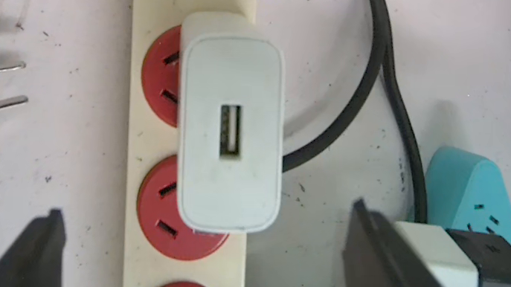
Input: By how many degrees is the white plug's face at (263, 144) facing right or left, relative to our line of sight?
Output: right by 8 degrees
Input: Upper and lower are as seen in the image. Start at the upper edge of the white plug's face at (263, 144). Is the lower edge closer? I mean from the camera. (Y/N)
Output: N
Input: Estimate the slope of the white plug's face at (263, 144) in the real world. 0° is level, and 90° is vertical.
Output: 29 degrees
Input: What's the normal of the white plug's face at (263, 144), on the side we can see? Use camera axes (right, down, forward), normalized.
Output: (0.12, 0.31, -0.94)
